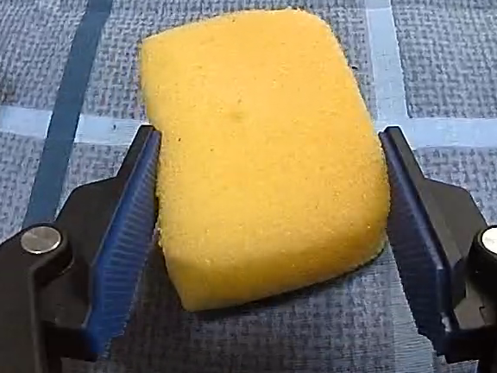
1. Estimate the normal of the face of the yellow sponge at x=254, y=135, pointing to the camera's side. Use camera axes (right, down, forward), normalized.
x=-0.15, y=-0.39, z=-0.91
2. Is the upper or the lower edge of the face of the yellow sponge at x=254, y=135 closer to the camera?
lower
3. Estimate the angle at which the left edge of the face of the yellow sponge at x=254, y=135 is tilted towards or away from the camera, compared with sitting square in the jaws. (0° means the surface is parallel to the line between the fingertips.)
away by 7 degrees
